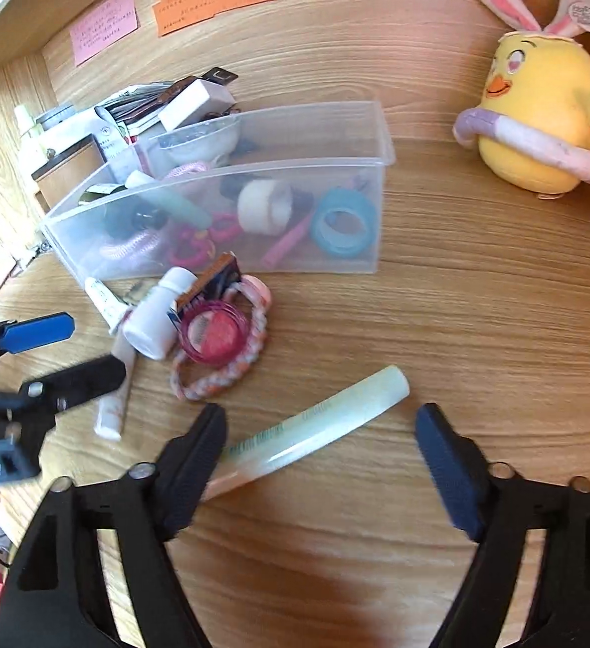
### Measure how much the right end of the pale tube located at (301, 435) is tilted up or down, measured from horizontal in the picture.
Up by 28 deg.

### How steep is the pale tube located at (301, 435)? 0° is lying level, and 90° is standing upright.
4 deg.

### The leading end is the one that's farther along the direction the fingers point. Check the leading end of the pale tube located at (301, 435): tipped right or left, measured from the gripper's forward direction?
Right.

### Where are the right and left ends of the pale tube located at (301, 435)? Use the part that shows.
(404, 375) and (195, 486)

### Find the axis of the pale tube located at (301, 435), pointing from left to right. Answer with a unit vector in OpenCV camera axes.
(0.88, -0.46, 0.09)

